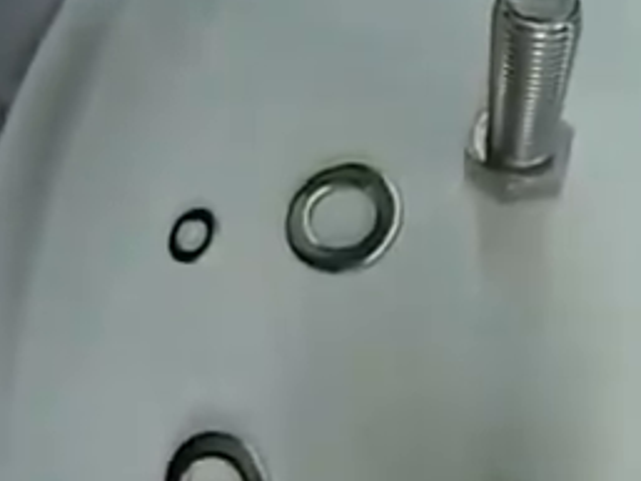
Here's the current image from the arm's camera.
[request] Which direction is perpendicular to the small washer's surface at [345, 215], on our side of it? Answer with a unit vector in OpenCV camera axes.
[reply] [-0.28, -0.39, -0.88]
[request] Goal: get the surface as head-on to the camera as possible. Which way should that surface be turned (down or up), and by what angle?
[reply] Turn it down by 26 degrees.
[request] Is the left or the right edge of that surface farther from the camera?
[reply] Left.
